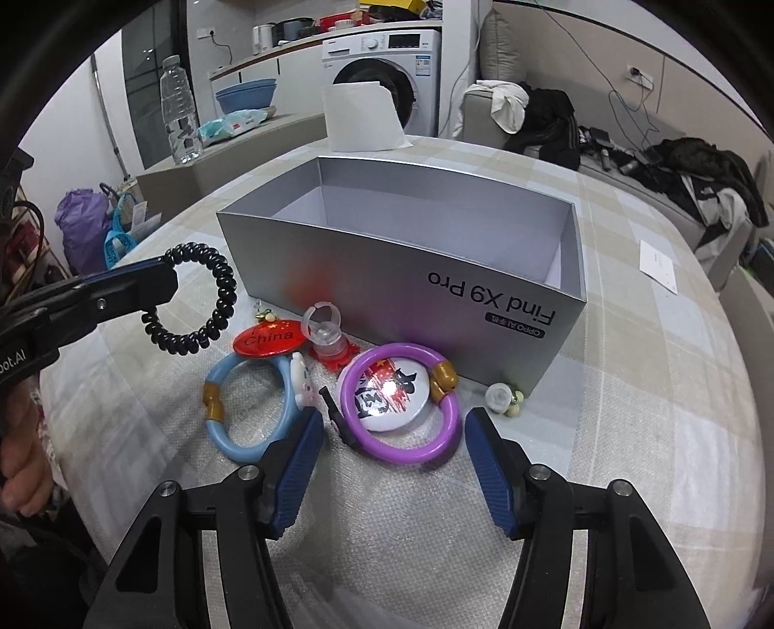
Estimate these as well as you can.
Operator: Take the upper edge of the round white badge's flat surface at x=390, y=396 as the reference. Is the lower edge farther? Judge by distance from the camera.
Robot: no
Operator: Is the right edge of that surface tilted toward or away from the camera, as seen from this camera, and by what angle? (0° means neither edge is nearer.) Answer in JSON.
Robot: {"direction": "toward", "degrees": 4}
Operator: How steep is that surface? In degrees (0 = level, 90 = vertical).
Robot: 6°
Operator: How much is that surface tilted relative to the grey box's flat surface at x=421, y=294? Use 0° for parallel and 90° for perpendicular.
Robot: 83°
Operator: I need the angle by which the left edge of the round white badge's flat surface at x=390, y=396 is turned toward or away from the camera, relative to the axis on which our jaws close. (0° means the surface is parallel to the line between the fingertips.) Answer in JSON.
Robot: {"direction": "away", "degrees": 3}
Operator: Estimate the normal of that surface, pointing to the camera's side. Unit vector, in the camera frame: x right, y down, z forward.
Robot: x=-0.07, y=-0.63, z=-0.78
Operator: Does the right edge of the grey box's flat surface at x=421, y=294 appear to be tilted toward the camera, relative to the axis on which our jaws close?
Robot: yes
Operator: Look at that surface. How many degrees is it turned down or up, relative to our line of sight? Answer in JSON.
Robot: {"direction": "down", "degrees": 40}
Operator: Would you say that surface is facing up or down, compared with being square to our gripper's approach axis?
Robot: down
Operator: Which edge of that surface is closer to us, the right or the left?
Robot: right
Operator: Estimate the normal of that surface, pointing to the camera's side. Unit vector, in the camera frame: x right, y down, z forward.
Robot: x=-0.45, y=0.64, z=-0.62
